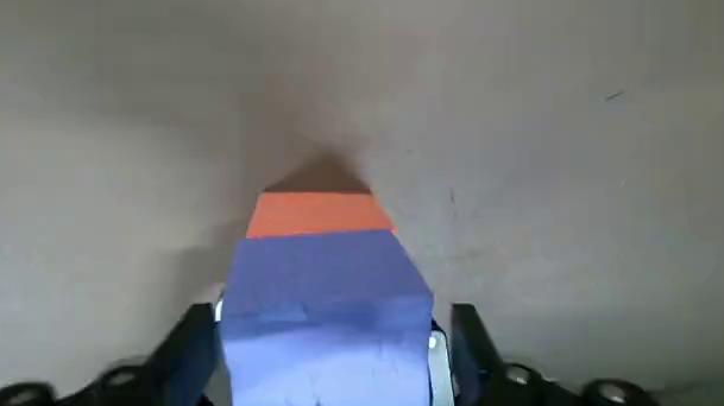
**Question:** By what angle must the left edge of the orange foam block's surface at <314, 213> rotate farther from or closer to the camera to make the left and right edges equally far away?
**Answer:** 0 degrees

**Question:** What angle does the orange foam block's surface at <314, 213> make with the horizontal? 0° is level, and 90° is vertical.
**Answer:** 88 degrees

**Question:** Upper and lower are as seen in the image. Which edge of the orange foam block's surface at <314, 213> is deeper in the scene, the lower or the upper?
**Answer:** upper

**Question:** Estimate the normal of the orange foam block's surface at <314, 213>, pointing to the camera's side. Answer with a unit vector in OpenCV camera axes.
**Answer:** (0.02, -0.97, -0.24)

